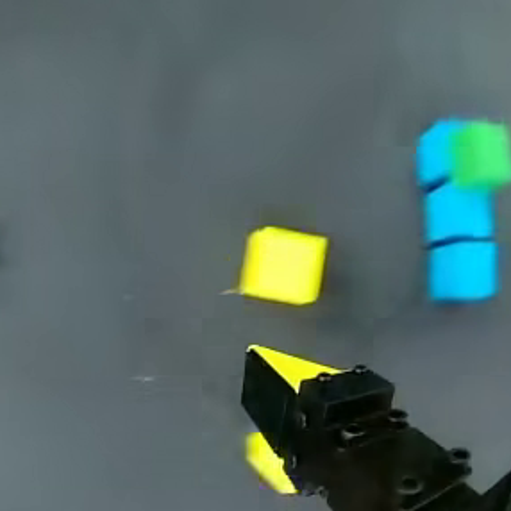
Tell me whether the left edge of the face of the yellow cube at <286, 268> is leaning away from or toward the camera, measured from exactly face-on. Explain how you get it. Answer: Normal (right, down, forward): x=0.11, y=-0.08, z=-0.99
Result: Toward
